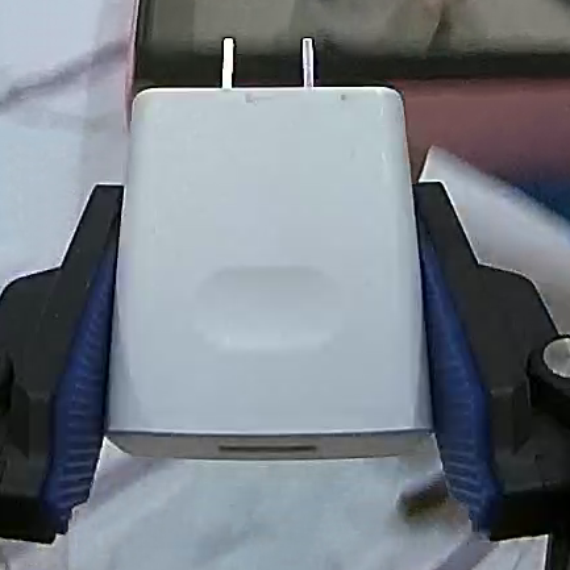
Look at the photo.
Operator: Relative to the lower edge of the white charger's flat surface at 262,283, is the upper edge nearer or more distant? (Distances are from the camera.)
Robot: more distant
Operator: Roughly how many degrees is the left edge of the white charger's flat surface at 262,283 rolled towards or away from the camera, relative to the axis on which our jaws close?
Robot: 0°
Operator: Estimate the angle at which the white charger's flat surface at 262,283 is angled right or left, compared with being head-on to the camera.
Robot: 2° right
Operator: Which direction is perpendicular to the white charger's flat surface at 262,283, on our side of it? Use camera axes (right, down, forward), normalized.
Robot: x=0.05, y=-0.36, z=-0.93
